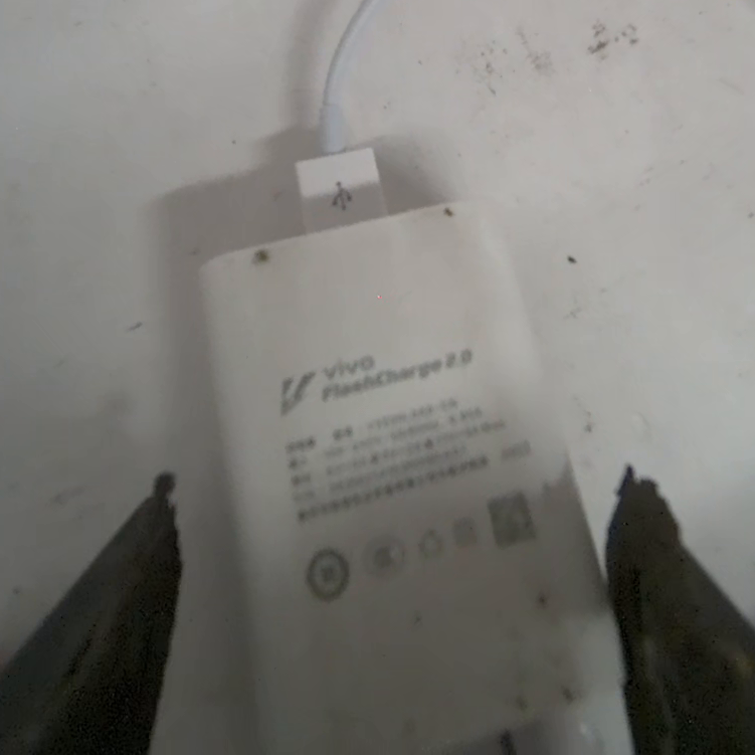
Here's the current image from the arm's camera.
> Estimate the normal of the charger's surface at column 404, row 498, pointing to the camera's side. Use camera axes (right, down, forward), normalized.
[0.04, -0.03, -1.00]
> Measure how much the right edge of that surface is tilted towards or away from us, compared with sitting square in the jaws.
3° away from us
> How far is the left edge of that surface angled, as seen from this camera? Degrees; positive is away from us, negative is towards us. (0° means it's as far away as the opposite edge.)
-5
